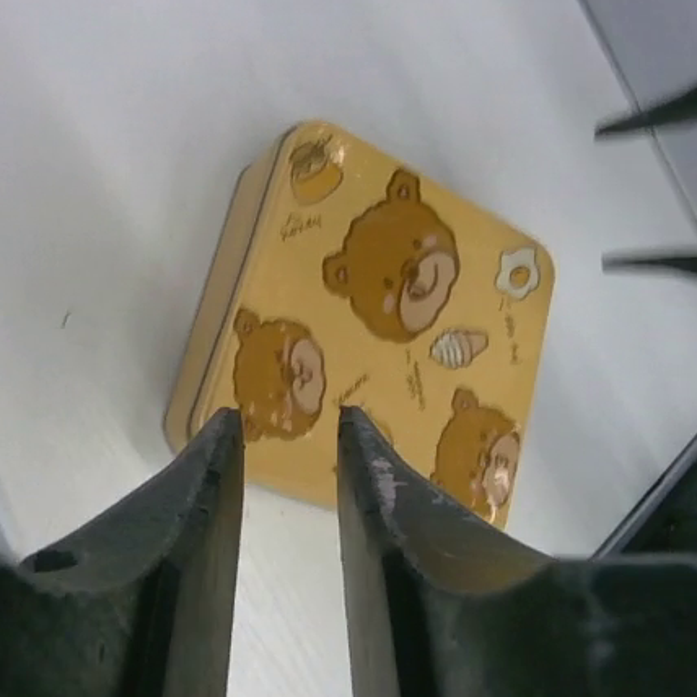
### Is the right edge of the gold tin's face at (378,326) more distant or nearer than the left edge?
more distant

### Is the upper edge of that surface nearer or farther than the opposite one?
farther

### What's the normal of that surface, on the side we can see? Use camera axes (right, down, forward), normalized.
x=0.51, y=-0.12, z=-0.85

